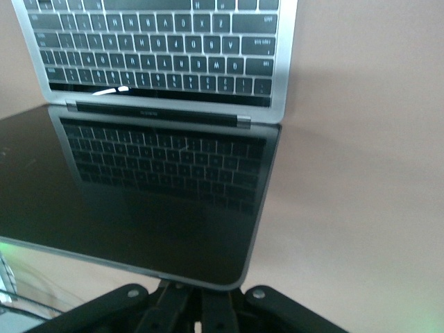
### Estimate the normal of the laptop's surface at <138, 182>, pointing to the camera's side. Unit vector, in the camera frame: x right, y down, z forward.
[0.02, -0.87, -0.50]

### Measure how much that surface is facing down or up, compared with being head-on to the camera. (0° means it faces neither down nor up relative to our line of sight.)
up by 57 deg

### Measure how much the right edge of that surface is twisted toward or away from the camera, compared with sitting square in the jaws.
away by 2 deg

